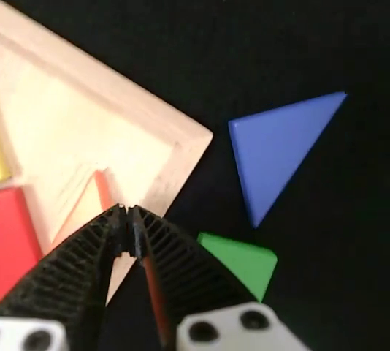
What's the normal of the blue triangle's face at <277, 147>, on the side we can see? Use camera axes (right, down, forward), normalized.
(0.23, 0.20, -0.95)
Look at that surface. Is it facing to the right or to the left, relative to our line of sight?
to the right
